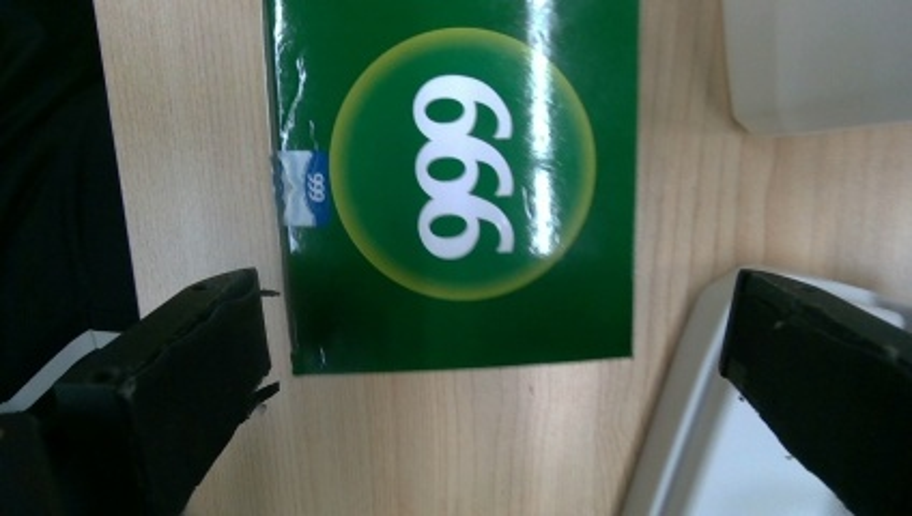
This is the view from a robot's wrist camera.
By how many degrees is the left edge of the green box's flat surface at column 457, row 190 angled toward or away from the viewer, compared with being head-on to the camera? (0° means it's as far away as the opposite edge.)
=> Toward by 2 deg.
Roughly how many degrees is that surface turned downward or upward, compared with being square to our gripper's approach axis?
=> Up by 10 deg.
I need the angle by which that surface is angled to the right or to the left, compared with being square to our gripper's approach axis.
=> Right by 2 deg.
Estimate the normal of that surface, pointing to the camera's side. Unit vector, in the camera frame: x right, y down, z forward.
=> (0.04, 0.15, -0.99)
